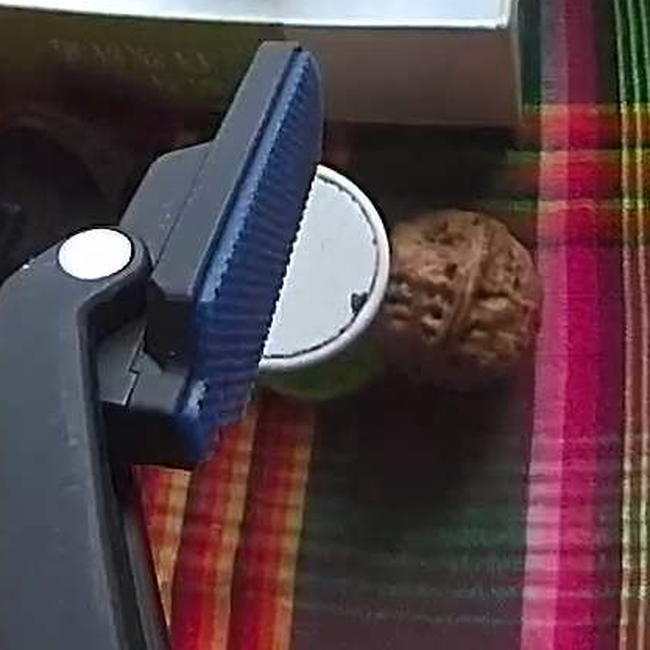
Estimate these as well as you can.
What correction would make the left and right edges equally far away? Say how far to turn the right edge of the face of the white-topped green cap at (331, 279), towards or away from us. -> Turn it away from us by 11 degrees
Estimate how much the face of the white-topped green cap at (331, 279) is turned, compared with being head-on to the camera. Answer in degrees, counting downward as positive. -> -14
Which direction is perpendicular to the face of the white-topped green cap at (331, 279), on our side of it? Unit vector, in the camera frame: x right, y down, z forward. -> [-0.19, -0.19, -0.96]
